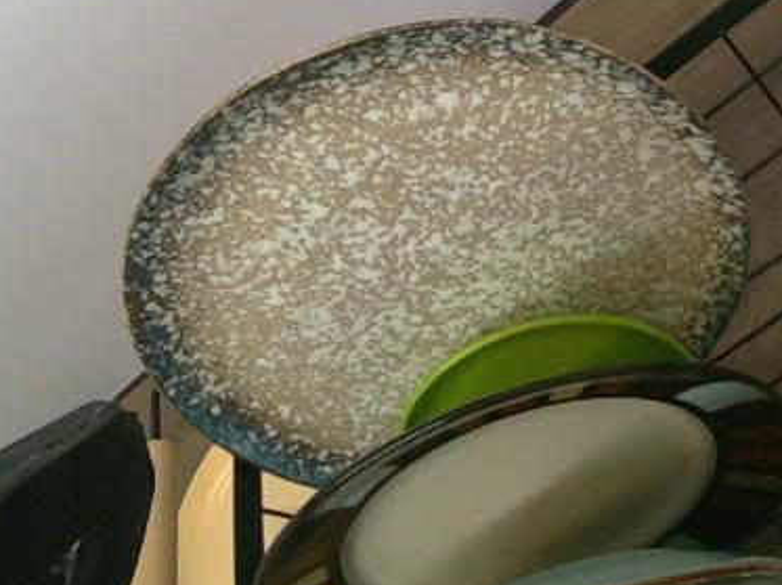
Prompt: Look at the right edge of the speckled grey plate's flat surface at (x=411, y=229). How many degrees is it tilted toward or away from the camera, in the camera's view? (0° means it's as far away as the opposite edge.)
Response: Away from the camera by 6 degrees.

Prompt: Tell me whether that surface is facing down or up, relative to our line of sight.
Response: Down.

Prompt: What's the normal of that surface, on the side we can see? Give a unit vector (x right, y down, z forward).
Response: [0.07, 0.68, -0.73]

